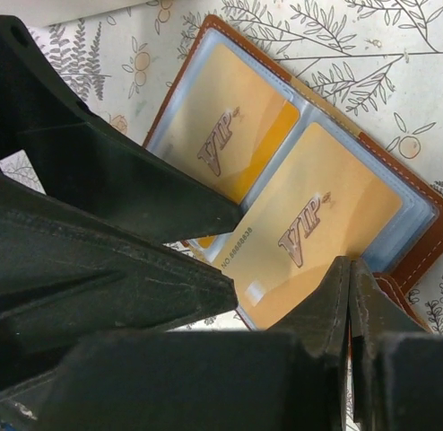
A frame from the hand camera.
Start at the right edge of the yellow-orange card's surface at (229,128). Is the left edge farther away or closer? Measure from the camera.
Farther away.
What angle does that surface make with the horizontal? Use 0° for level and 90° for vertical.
1 degree.
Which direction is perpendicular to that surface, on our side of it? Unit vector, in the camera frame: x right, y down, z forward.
[-0.68, -0.03, -0.73]
